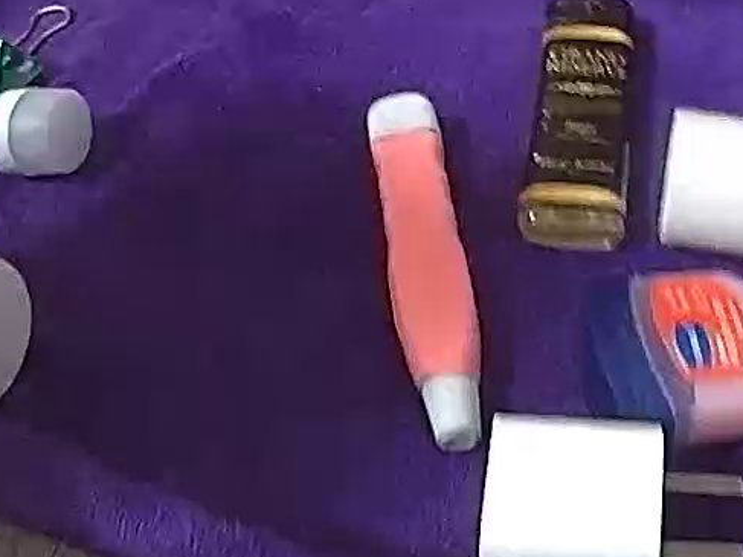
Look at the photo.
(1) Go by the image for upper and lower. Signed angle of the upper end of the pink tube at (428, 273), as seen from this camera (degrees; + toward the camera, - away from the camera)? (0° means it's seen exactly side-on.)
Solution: -36
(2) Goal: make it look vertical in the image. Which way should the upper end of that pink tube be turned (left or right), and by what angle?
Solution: Turn it 10° right
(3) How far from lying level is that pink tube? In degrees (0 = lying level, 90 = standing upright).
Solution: 3°
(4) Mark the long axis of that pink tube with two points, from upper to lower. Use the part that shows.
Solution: (397, 94) and (461, 451)
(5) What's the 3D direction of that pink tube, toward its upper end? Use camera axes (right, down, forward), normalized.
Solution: (-0.11, -0.81, 0.57)
